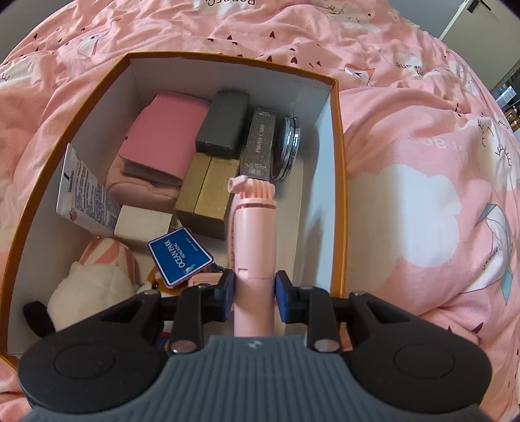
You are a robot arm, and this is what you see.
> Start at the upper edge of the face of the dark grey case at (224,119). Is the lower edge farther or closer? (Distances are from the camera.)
Closer.
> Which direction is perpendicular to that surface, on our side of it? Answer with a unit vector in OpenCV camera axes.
(0.08, -0.33, -0.94)
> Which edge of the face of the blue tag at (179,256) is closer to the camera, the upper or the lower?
Lower.
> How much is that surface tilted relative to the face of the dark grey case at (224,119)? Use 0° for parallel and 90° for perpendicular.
26 degrees.
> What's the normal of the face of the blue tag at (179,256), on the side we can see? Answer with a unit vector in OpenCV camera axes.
(0.00, -0.71, -0.70)
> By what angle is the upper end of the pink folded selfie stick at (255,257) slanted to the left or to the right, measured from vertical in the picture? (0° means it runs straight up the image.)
0 degrees.
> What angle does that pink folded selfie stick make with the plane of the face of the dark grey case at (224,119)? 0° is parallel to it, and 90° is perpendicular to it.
11 degrees.
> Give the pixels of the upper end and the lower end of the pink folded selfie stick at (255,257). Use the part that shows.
(255,177) and (254,336)
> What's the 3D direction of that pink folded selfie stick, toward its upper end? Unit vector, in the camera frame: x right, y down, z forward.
(0.00, -0.99, 0.15)
